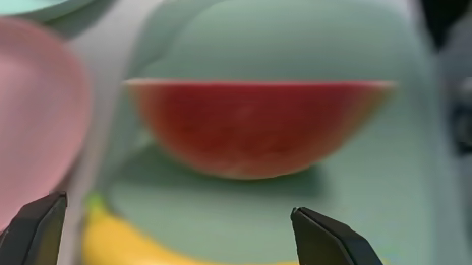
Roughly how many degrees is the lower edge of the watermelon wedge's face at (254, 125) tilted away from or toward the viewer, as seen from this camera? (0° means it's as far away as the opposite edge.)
away by 31°

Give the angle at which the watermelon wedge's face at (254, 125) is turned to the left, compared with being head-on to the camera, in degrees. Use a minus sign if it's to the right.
-4

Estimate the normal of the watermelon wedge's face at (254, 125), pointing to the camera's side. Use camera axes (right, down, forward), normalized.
[0.03, 0.53, -0.84]

